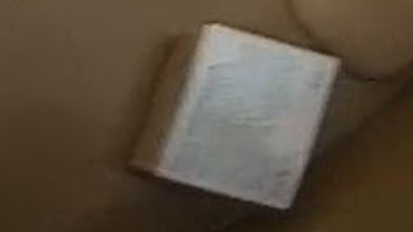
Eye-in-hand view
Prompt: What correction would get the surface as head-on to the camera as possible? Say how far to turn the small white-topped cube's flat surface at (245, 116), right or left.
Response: Turn it 8° left.

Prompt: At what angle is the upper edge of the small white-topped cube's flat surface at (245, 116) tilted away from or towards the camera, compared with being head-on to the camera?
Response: 4° towards the camera.

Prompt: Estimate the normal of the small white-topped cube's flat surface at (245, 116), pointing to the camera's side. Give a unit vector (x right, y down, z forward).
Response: x=0.10, y=0.08, z=-0.99

